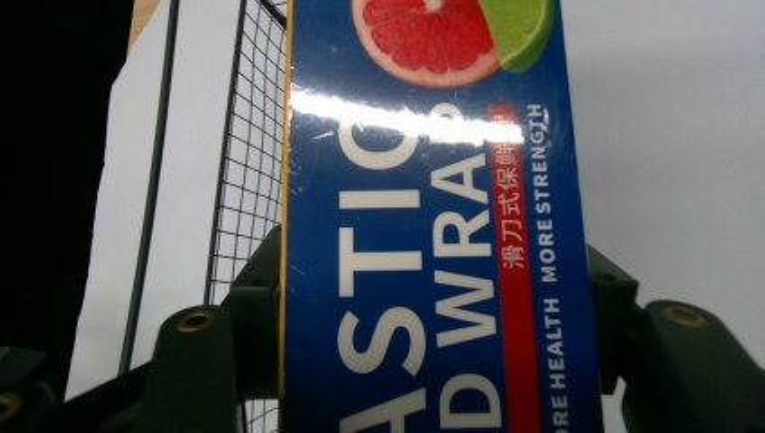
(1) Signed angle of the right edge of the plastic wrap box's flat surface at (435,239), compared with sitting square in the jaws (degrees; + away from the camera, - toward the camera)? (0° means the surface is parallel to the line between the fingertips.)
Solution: 0
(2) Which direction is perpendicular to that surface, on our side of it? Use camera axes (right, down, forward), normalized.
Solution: [0.01, -0.18, -0.98]
